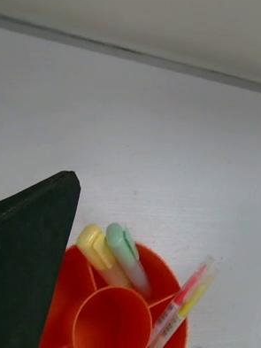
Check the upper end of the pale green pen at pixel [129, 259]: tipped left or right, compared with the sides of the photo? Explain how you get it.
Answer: Ends: upper [112, 223]; lower [147, 297]
Result: Left.
